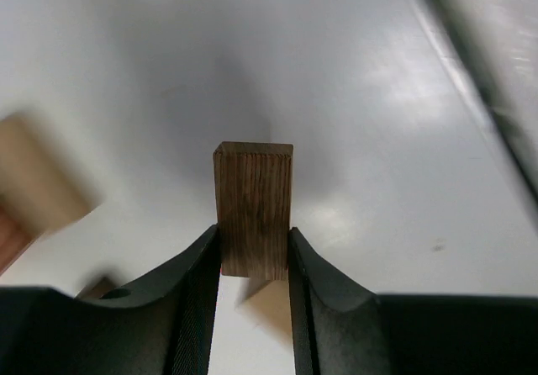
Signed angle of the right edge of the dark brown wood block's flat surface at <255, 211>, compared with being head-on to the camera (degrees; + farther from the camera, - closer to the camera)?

-8

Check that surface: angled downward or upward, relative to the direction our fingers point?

upward

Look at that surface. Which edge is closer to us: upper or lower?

the upper edge

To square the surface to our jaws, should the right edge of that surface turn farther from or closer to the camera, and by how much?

turn it 5 degrees farther from the camera

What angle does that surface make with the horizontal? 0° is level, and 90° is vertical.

1 degree

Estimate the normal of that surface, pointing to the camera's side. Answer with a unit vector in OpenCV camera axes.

(-0.09, 0.40, -0.91)

